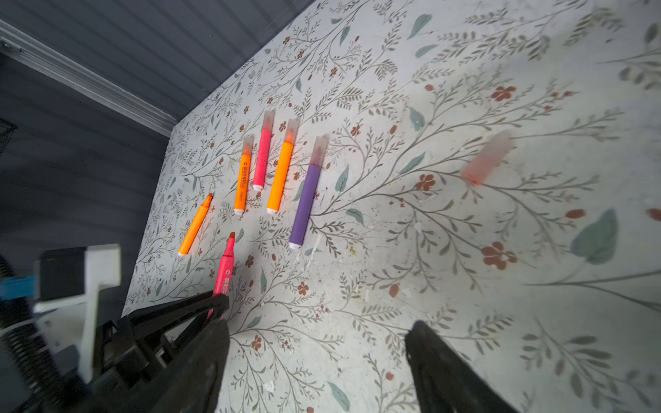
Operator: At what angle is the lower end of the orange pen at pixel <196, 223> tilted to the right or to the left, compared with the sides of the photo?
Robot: 26° to the left
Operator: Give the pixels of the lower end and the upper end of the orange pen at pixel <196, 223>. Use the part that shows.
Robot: <181, 255> and <211, 193>
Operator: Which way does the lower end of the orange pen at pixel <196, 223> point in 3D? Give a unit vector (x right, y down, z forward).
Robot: [-0.44, 0.90, -0.04]
